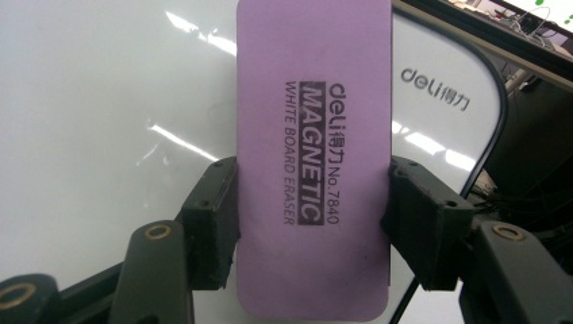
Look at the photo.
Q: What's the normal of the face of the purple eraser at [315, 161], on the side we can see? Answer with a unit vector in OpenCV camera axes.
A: x=-0.06, y=0.09, z=-0.99
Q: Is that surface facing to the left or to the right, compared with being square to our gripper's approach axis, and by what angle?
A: left by 4°
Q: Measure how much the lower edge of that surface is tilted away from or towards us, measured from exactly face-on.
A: away by 5°
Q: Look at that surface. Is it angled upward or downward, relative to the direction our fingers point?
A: up
